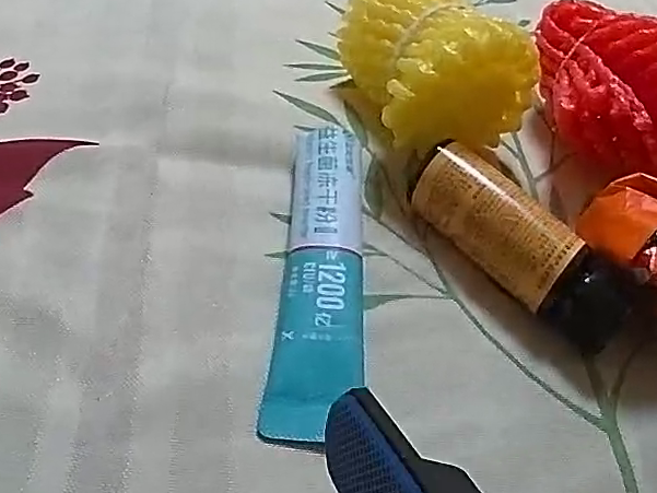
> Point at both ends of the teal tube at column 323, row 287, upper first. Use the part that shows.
column 328, row 127 and column 308, row 446
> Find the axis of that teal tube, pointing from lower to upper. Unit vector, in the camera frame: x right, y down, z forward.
x=0.03, y=-0.80, z=0.60
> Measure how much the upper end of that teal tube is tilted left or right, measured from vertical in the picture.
4° right
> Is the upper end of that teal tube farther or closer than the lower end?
farther
